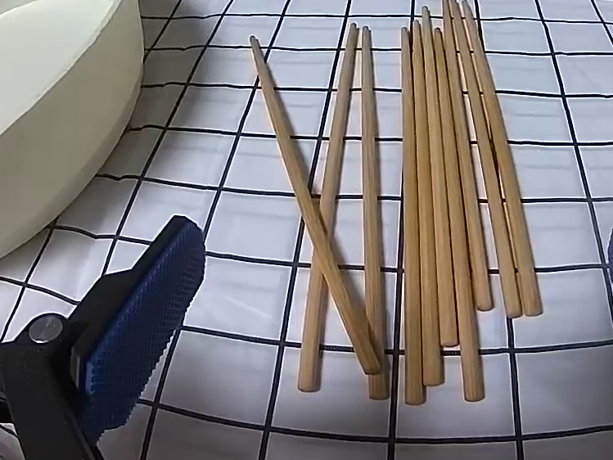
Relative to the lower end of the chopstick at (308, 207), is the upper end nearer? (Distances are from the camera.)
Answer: Nope.
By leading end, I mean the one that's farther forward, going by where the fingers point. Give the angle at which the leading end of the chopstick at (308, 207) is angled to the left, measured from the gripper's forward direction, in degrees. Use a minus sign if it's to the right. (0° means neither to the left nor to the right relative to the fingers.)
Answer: 26
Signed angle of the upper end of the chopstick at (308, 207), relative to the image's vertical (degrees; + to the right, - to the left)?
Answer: -20
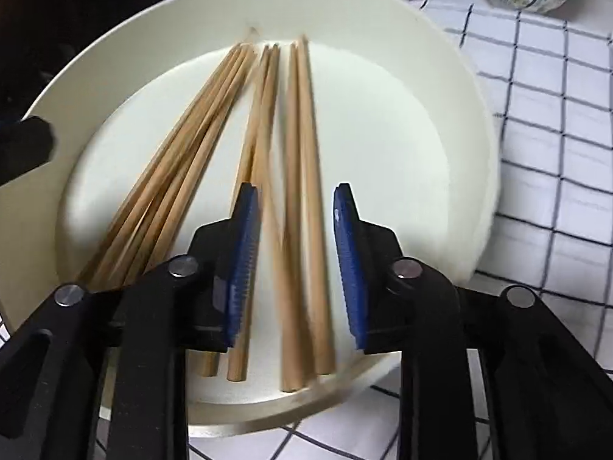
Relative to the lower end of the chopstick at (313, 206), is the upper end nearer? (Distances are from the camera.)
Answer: Nope.
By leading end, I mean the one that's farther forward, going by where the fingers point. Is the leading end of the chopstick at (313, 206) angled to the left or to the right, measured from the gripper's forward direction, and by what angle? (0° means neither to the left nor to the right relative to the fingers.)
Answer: To the left by 2°.
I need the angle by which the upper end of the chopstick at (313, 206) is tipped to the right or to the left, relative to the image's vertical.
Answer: To the left by 4°.
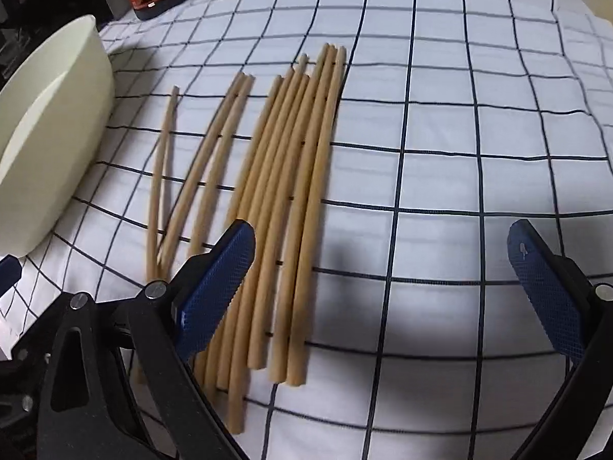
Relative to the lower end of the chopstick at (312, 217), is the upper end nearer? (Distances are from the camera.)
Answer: Nope.
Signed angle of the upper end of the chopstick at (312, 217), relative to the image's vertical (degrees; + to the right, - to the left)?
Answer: 8
